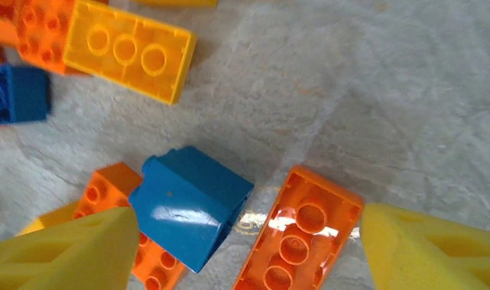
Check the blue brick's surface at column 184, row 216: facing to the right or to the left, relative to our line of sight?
left
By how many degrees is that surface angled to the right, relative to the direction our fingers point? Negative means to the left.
-19
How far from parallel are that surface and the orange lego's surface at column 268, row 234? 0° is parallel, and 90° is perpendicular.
3°
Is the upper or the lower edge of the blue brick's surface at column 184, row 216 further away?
lower
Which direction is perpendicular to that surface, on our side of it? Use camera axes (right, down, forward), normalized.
(-0.31, 0.16, -0.94)
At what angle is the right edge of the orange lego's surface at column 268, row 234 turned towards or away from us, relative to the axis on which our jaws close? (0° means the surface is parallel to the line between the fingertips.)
towards by 20°
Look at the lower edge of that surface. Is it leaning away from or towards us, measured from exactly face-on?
away
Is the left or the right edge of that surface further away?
left
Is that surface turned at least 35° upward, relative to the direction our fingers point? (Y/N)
N
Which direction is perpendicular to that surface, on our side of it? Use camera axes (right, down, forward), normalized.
(-0.35, 0.17, -0.92)
